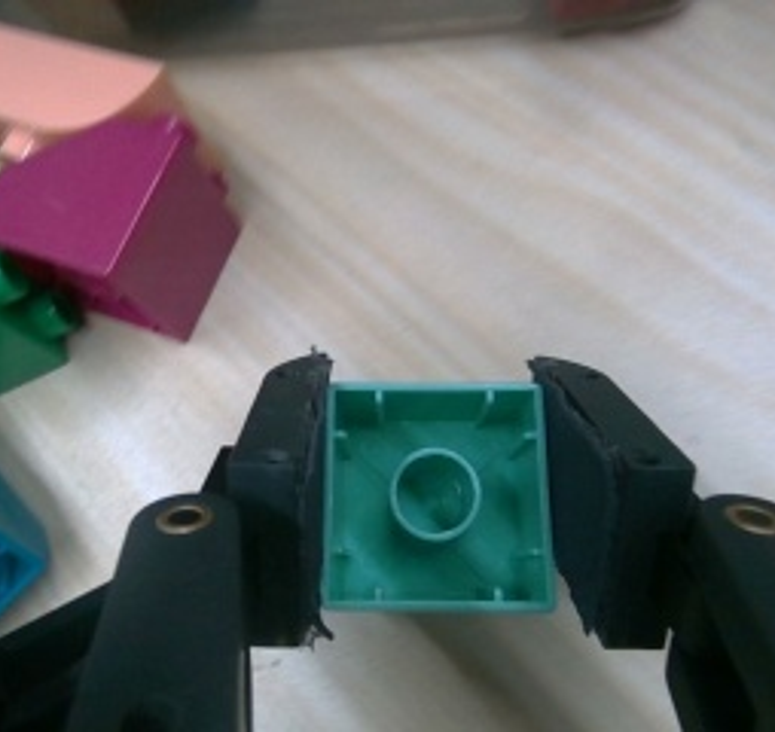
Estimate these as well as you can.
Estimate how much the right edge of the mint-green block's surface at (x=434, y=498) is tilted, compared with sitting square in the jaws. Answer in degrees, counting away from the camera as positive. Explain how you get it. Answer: Normal (right, down, forward): [-0.01, -0.39, -0.92]
Line between the fingertips: [1.00, 0.01, 0.03]
Result: -2
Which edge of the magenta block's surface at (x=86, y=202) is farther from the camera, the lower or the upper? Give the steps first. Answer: Normal (right, down, forward): [-0.13, -0.33, -0.93]
Result: Upper
